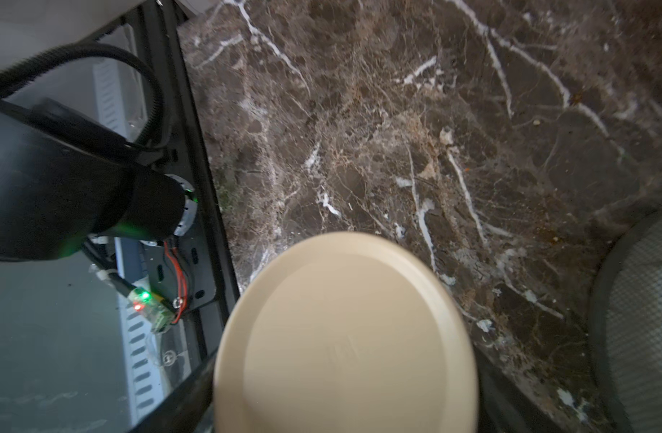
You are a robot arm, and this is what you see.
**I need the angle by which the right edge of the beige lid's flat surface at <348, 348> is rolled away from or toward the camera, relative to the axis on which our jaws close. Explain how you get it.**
Normal (right, down, forward): (-0.16, -0.50, -0.85)
Line between the fingertips: (1.00, 0.01, -0.06)
Result: toward by 6 degrees

